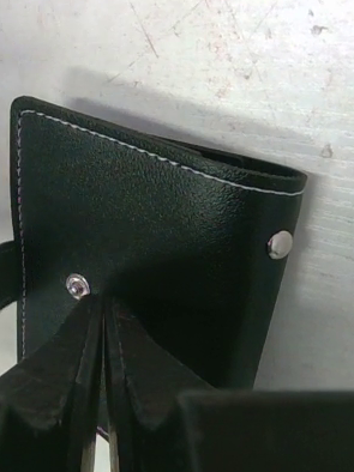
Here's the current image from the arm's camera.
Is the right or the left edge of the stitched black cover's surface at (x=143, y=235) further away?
Left.

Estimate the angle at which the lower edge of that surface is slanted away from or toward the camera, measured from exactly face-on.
22° away.

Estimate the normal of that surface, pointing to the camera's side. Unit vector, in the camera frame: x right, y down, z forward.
x=-0.50, y=0.32, z=-0.81

